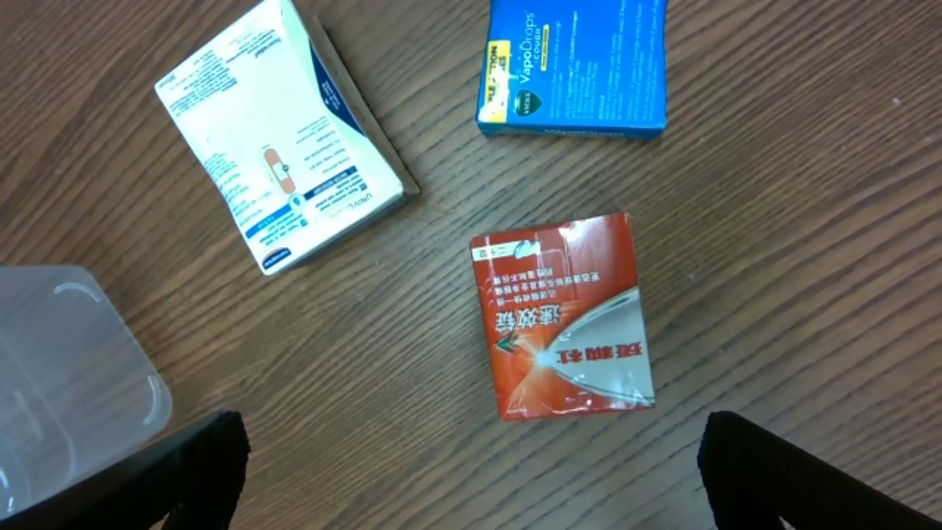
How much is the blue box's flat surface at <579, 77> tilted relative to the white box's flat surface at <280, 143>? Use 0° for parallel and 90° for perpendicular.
7°

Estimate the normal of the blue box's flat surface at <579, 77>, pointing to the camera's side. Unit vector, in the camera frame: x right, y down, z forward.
(-0.14, 0.14, -0.98)

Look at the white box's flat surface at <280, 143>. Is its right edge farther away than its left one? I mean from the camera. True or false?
false

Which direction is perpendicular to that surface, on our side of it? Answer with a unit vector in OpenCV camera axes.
(-0.08, 0.04, -1.00)

